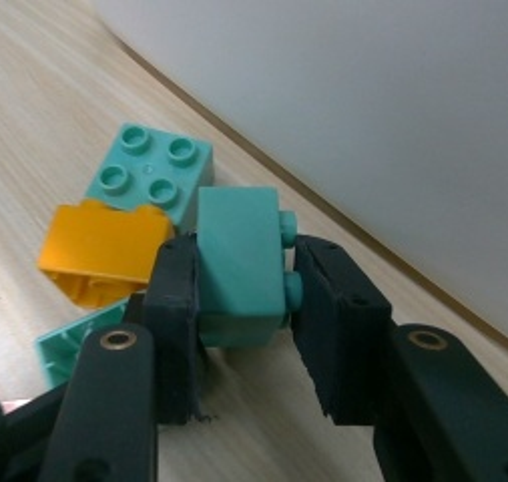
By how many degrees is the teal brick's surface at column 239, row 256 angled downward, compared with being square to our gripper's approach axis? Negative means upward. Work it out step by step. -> Normal (right, down, forward): x=0.06, y=-0.35, z=-0.93
Fingers: x=-0.11, y=-0.30, z=0.95
Result: -38
